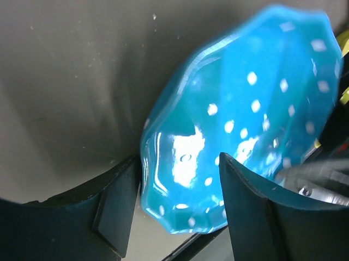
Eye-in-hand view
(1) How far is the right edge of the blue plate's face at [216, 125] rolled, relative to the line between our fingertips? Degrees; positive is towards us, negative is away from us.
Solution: -32
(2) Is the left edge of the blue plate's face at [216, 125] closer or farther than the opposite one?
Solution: closer
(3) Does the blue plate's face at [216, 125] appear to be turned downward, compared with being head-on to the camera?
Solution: yes
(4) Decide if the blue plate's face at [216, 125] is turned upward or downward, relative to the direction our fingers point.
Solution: up
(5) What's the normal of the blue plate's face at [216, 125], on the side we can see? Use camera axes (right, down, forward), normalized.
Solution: [0.51, 0.36, -0.78]
